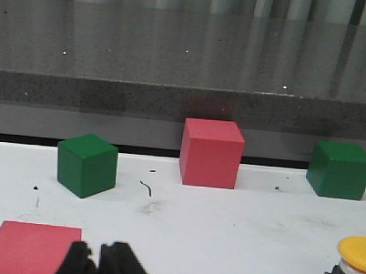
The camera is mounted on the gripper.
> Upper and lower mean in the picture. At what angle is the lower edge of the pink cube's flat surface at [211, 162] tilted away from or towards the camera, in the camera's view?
27 deg away from the camera
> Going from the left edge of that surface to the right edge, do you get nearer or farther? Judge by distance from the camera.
farther
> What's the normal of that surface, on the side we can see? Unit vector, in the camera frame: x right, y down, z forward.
(0.07, 0.40, -0.91)
